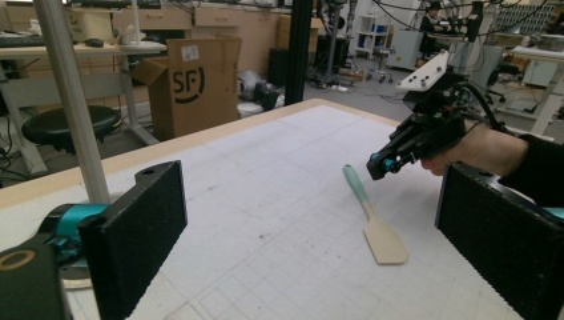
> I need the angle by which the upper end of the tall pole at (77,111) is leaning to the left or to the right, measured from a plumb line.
1° left.
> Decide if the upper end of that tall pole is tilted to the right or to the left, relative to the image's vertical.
Left.
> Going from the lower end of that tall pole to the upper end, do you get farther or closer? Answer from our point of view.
Closer.
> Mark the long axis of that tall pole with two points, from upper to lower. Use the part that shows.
(46,0) and (102,204)
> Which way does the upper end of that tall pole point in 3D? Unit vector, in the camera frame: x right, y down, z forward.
x=0.04, y=-0.90, z=-0.43
